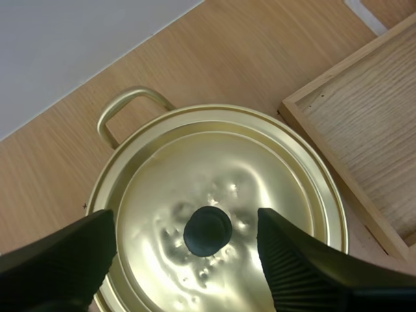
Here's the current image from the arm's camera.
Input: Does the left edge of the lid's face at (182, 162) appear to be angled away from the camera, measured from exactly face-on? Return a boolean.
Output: True
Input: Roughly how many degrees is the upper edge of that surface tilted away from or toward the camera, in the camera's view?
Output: 11 degrees away.
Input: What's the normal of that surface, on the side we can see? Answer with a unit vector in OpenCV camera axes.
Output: (-0.13, -0.21, -0.97)
